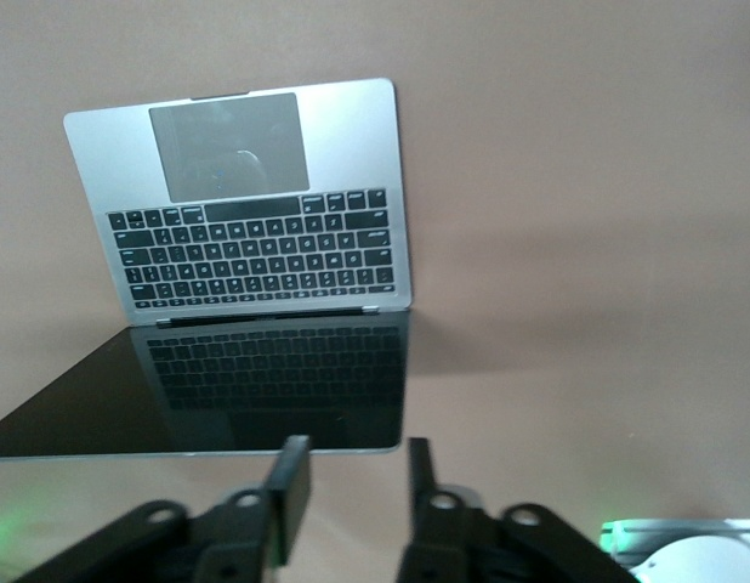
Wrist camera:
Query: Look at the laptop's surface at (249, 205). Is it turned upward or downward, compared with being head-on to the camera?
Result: Downward
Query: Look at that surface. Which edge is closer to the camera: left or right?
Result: The right edge
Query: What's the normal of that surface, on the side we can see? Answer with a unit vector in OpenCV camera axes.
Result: x=-0.10, y=0.35, z=-0.93
